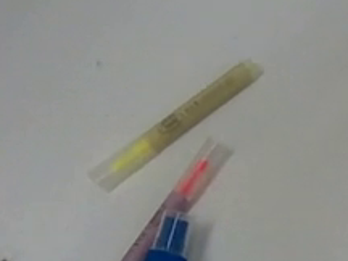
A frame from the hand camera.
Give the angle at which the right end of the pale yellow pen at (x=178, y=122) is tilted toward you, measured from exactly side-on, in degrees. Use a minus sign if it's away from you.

-1

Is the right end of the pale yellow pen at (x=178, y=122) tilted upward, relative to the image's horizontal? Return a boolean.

True

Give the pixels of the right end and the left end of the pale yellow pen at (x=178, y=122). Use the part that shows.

(x=257, y=63) and (x=96, y=184)

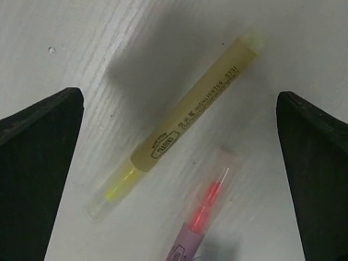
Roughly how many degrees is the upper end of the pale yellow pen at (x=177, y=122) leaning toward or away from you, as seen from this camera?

25 deg toward me

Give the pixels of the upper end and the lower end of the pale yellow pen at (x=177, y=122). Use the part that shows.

(x=258, y=36) and (x=88, y=216)

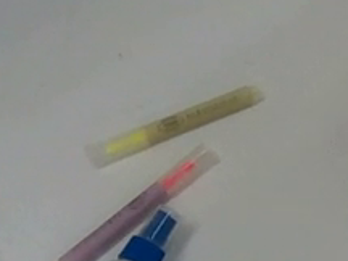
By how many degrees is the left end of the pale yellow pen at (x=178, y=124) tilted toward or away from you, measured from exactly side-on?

5 deg toward me

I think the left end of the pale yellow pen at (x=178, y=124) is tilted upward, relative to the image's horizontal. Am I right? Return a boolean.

False

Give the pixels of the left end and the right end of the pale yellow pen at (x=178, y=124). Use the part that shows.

(x=90, y=160) and (x=261, y=91)

